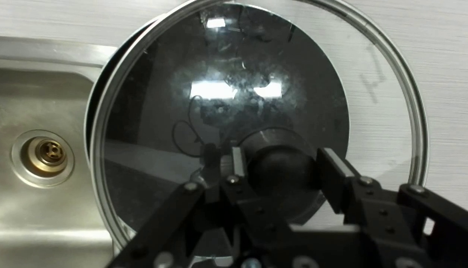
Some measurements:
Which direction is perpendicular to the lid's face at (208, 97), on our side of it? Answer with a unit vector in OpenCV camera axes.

[0.09, 0.11, -0.99]

